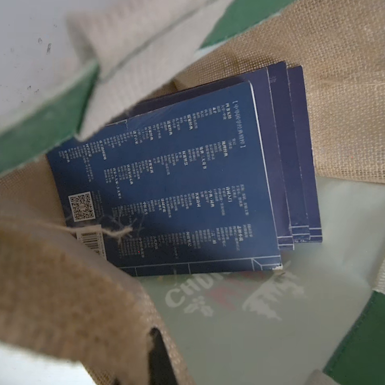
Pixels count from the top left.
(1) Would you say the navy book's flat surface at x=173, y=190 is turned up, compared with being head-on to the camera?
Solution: nope
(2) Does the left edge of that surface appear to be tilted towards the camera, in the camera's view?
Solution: nope
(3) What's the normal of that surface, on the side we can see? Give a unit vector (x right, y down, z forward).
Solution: (-0.16, 0.16, -0.97)
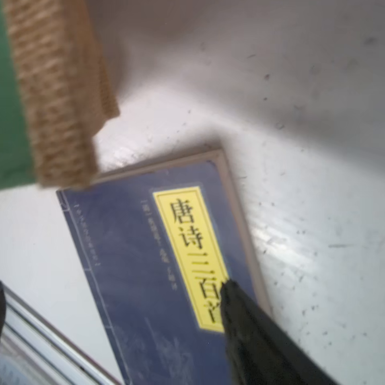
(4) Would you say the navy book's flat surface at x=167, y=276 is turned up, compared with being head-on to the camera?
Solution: nope
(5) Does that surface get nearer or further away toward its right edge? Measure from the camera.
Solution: nearer
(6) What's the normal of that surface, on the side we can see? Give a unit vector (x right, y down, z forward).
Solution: (-0.26, 0.42, -0.87)
